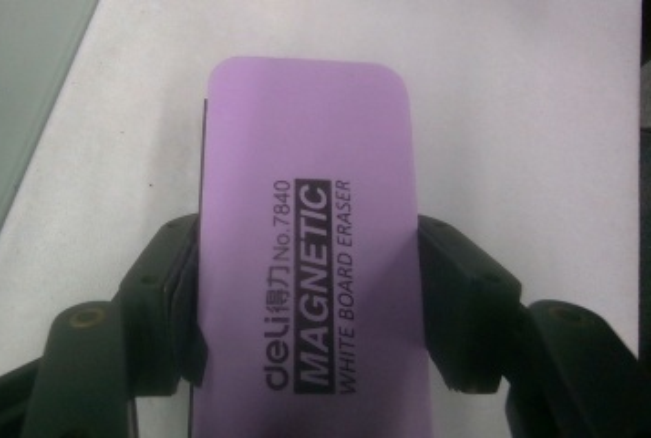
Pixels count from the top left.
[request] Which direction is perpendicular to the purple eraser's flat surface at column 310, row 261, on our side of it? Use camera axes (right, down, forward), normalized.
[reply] [0.24, -0.21, -0.95]
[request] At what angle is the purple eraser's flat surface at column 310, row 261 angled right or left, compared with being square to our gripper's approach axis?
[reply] 6° right.
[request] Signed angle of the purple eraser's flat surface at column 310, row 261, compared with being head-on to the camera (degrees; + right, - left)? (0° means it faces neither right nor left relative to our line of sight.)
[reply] 12
